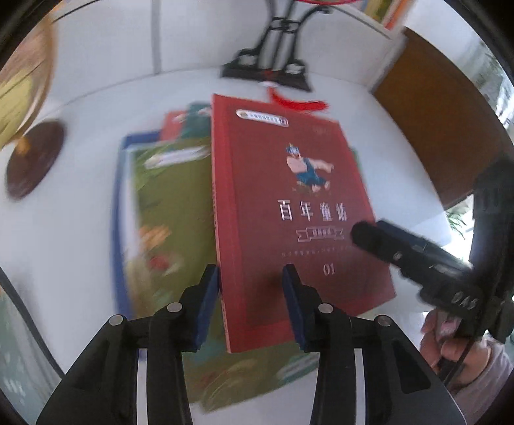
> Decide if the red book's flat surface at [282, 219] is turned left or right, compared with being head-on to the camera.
right
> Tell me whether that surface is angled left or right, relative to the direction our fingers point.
right
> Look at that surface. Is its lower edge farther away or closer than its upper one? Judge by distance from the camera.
closer
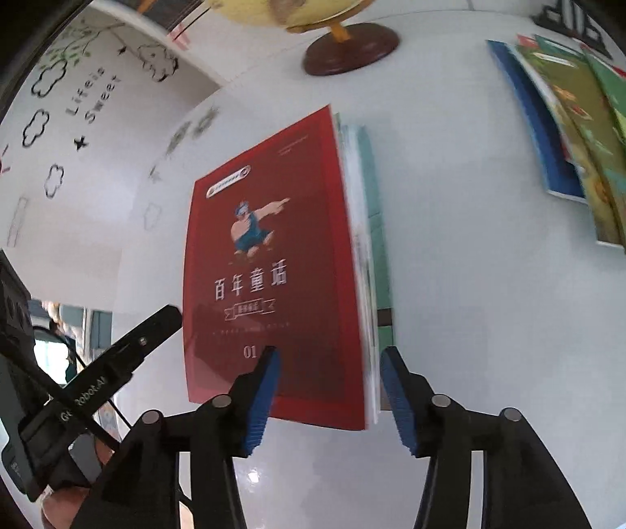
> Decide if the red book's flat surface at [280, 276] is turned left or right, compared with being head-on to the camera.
left
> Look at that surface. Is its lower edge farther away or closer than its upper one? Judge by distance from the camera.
closer
